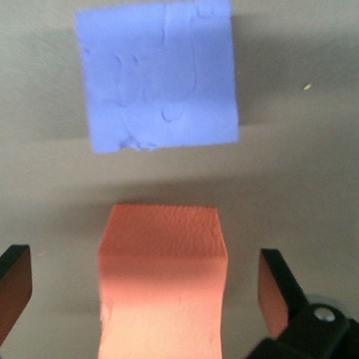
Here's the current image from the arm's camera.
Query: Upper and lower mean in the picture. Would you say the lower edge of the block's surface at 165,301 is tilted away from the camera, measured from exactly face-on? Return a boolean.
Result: true
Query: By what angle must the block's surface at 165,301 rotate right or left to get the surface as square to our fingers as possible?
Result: 0 deg
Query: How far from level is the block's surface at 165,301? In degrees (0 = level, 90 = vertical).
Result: 3 deg
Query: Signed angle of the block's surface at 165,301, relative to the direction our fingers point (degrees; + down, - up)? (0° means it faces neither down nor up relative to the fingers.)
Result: 2
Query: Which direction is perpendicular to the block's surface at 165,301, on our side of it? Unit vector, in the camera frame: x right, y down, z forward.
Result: x=0.02, y=0.27, z=-0.96
